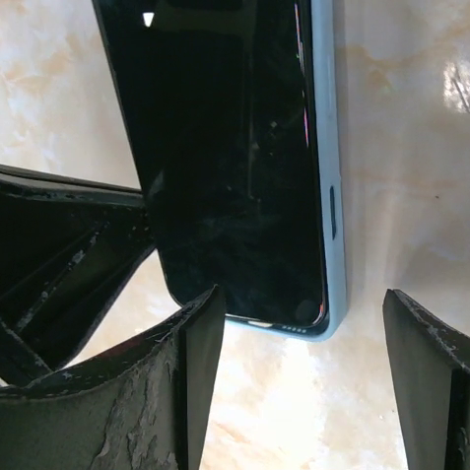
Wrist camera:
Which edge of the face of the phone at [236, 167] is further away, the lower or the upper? lower
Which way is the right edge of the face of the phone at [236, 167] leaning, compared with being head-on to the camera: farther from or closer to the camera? closer
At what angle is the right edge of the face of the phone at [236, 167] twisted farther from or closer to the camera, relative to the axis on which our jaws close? closer by 18 degrees
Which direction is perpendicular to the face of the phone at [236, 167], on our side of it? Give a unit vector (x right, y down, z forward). (-0.45, 0.41, -0.79)
